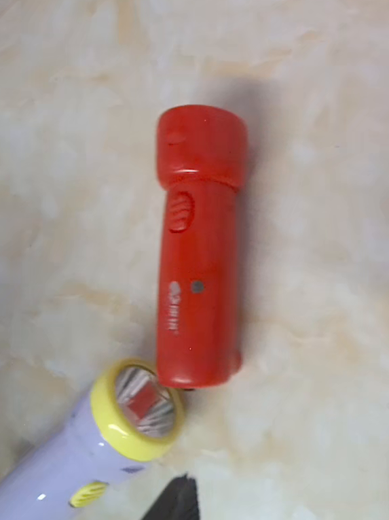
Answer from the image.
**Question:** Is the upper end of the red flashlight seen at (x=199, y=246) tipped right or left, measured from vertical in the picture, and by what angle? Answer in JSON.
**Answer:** {"direction": "right", "degrees": 1}

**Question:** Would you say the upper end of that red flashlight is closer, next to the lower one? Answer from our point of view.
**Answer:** No

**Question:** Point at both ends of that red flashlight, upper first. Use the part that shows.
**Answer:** (x=202, y=105) and (x=196, y=387)

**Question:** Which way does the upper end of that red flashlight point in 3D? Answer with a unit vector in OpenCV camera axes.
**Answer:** x=0.02, y=-0.99, z=0.12

